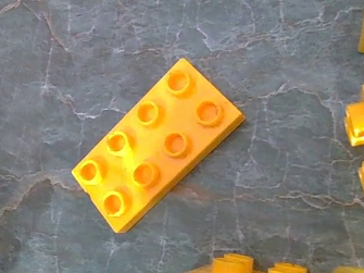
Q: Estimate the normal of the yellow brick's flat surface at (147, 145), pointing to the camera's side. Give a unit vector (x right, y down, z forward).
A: [-0.28, -0.15, -0.95]
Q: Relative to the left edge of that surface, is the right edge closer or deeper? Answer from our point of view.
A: Closer
